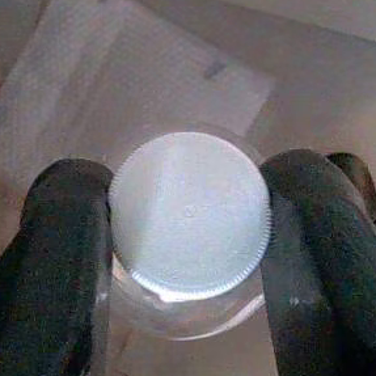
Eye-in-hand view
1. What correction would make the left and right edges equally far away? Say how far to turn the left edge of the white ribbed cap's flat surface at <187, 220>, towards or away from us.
turn it away from us by 2 degrees
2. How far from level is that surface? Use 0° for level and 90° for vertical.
22 degrees
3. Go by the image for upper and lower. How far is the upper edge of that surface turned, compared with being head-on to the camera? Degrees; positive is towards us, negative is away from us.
-6
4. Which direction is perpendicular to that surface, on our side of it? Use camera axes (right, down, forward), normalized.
[0.03, -0.17, -0.99]
